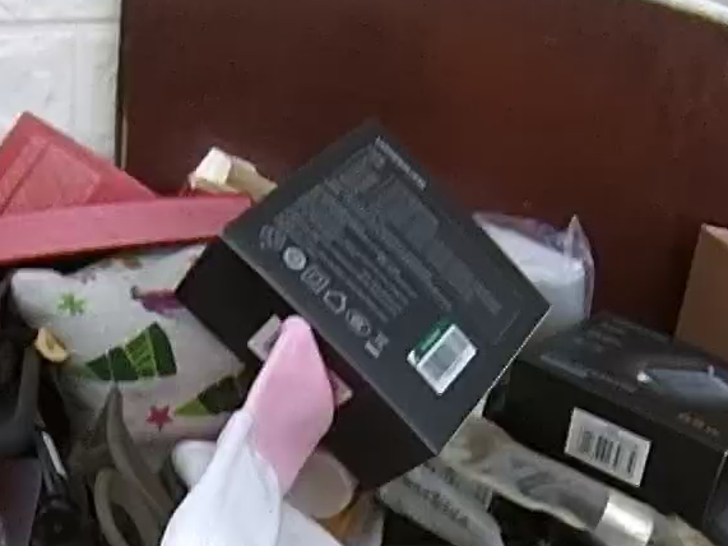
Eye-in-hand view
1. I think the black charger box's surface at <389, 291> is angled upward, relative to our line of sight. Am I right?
Yes
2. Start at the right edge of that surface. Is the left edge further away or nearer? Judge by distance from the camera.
Nearer
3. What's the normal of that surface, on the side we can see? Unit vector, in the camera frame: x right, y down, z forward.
[0.53, -0.48, -0.70]
